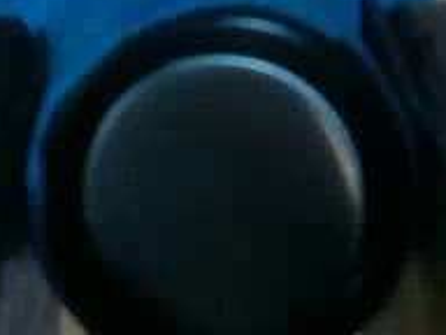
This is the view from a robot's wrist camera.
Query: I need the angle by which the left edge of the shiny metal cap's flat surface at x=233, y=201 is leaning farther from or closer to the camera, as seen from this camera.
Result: 1° farther
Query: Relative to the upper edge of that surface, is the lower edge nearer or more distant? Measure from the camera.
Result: more distant
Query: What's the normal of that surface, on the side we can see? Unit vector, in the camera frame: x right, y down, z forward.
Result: x=-0.02, y=0.28, z=-0.96
